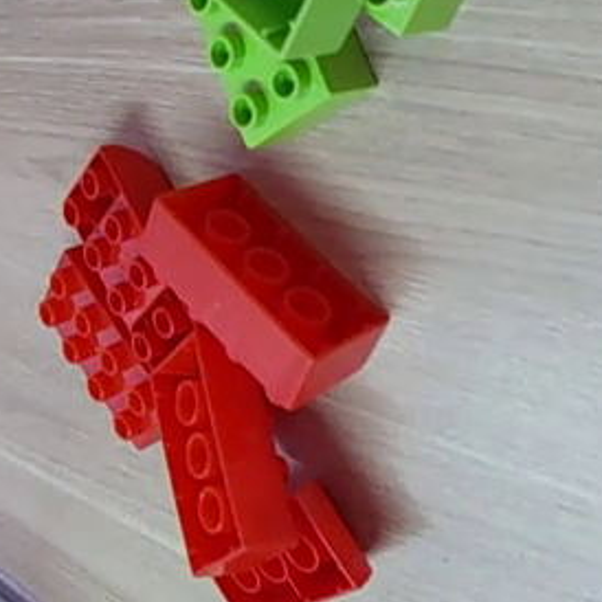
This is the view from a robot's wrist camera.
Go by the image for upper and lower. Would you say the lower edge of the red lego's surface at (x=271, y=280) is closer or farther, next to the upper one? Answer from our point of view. Closer
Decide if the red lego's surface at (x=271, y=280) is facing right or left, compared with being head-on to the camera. Right
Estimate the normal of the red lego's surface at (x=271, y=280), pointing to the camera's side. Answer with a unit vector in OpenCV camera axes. (0.35, -0.71, -0.62)
